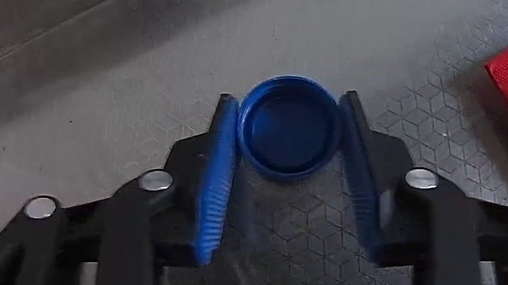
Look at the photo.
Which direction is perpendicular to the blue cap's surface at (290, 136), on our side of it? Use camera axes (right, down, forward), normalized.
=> [-0.19, -0.04, -0.98]
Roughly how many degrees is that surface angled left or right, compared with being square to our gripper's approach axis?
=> 9 degrees left
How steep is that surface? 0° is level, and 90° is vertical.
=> 11 degrees
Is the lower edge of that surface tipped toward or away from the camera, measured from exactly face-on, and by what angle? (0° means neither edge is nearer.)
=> 3 degrees toward the camera
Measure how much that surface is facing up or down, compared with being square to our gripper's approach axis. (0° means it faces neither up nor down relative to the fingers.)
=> 37 degrees up
